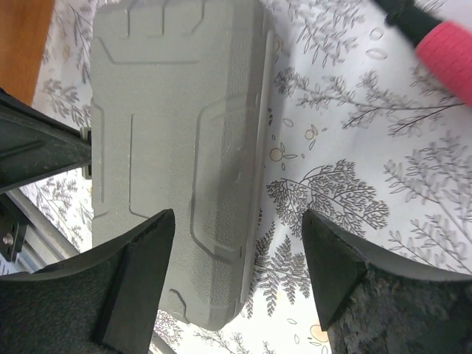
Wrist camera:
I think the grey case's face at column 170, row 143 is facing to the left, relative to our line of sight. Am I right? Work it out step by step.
Normal (right, down, forward): [-0.45, 0.10, -0.89]
Result: Yes
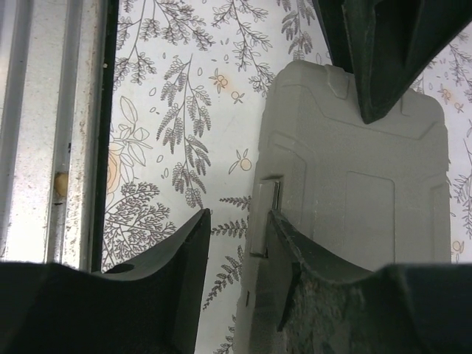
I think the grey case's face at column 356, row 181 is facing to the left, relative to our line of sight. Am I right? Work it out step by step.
Normal (right, down, forward): [0.21, -0.19, -0.96]
Result: No
